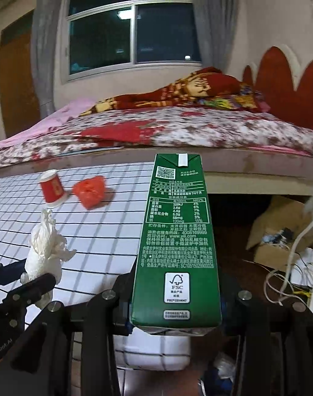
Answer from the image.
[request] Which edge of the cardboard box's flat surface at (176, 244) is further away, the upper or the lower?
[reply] the upper edge
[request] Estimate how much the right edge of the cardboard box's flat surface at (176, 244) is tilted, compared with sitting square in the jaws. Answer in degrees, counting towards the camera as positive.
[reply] 0
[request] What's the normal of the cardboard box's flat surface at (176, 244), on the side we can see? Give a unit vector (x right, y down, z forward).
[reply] [-0.06, -0.74, -0.67]
